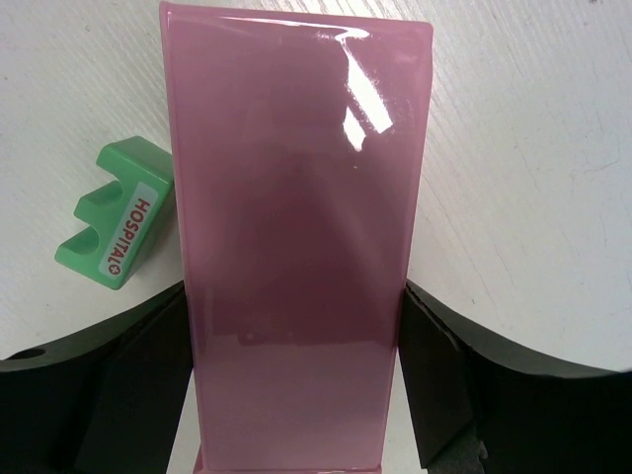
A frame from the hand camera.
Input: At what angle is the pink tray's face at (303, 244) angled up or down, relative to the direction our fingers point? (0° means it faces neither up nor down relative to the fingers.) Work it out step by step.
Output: Normal (right, down, forward): x=0.07, y=0.35, z=-0.94
Fingers: x=0.01, y=-0.77, z=0.64
Result: up by 30 deg
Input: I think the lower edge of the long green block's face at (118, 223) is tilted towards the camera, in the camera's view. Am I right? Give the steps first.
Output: Normal (right, down, forward): x=0.01, y=0.35, z=-0.94
Result: no
